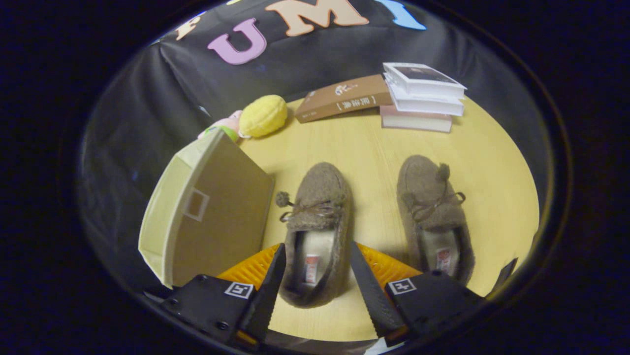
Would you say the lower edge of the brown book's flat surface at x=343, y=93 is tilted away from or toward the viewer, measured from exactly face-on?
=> Toward the viewer
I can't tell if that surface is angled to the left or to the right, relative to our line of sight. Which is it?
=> To the left
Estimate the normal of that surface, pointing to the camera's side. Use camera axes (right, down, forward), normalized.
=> [-0.49, -0.53, -0.69]
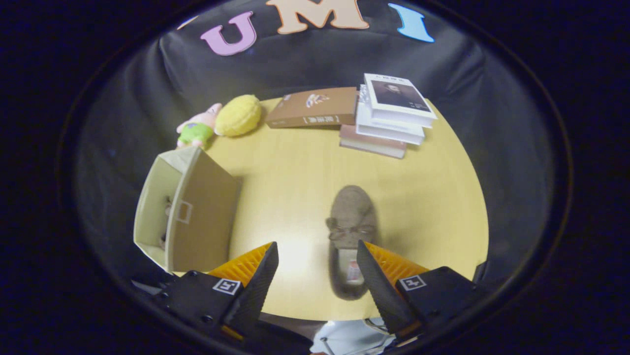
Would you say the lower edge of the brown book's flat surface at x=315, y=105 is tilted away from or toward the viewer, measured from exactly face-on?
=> Toward the viewer
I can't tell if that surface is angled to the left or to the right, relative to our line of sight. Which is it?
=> To the left
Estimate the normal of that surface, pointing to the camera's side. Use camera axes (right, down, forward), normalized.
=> [-0.30, -0.49, -0.82]
